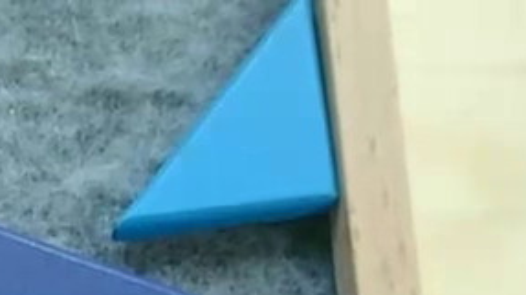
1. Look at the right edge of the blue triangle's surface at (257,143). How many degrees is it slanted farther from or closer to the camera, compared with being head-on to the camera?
Farther by 13°
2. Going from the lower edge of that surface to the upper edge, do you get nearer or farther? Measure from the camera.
Farther
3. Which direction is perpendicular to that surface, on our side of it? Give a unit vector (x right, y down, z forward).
(0.21, -0.39, -0.90)
